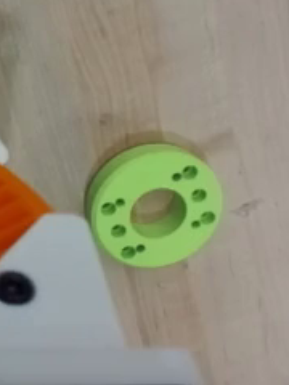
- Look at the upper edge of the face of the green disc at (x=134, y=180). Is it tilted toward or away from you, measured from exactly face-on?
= Toward
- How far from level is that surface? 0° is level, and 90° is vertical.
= 0 deg
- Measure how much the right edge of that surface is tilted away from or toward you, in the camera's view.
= 22 deg away
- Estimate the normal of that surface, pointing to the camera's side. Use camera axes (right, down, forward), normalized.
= [0.36, 0.43, -0.83]
